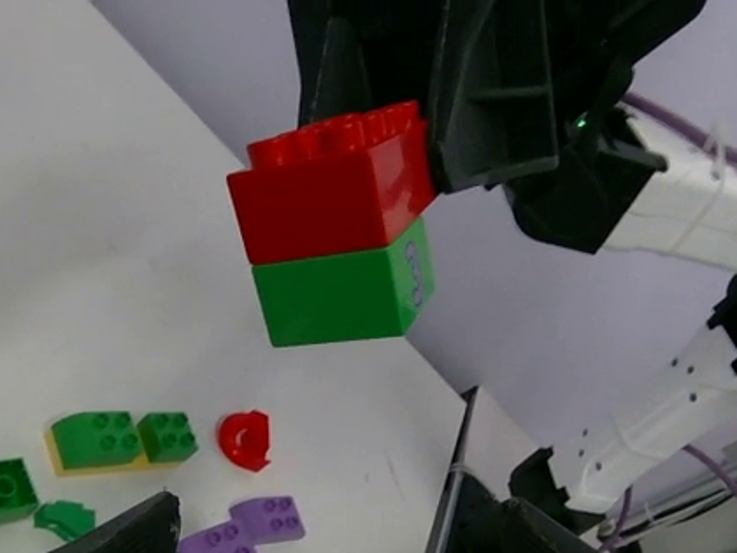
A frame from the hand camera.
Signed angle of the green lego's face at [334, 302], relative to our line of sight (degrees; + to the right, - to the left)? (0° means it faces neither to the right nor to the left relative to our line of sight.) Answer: -17
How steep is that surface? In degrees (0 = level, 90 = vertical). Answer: 85°.
